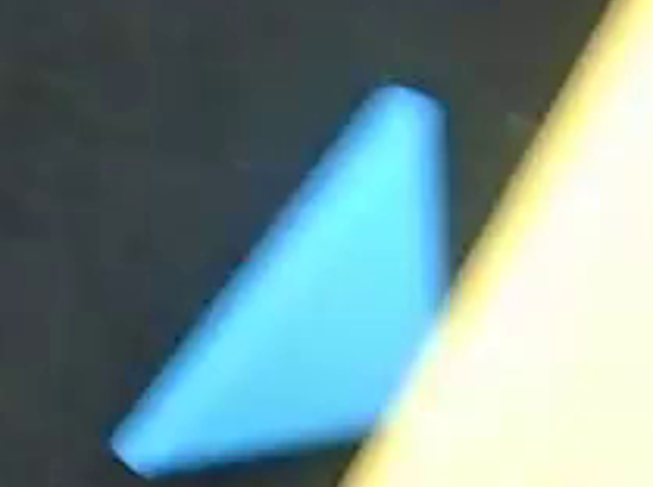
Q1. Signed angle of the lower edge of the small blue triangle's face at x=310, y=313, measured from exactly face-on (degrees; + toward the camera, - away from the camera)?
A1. -4

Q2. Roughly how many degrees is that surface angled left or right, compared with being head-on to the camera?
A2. 11° right

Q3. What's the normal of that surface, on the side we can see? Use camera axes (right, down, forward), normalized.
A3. [0.19, 0.01, -0.98]

